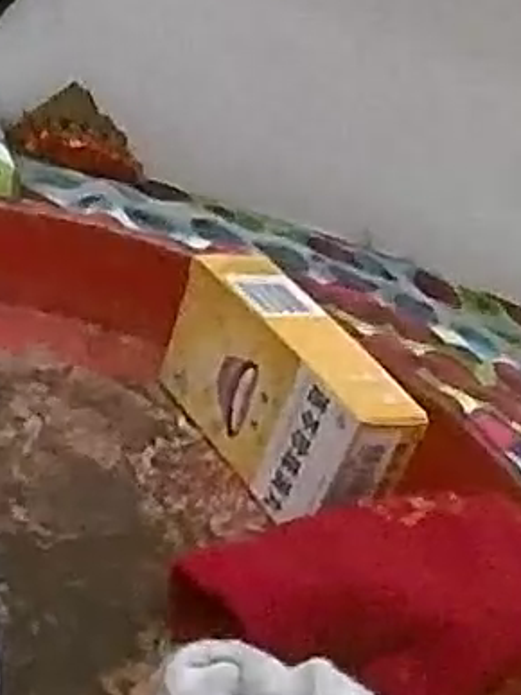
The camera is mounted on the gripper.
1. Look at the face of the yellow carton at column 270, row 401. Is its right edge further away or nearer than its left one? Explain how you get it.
Normal (right, down, forward): x=-0.76, y=0.04, z=-0.65
Result: Nearer.
